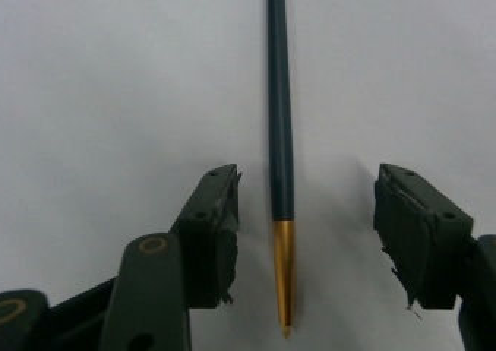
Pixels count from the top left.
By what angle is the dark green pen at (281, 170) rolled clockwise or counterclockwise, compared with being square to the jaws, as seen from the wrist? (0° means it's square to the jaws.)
Counterclockwise by 2°
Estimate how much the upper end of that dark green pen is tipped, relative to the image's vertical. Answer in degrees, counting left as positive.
2
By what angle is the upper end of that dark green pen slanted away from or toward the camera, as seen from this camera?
Away from the camera by 2°
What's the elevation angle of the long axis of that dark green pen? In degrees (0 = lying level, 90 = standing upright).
1°
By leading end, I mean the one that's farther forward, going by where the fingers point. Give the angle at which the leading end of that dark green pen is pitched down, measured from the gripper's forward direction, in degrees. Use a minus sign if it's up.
-71
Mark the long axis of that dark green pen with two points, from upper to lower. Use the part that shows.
(276, 0) and (287, 337)
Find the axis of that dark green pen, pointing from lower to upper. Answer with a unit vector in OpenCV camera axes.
(-0.03, -1.00, 0.02)
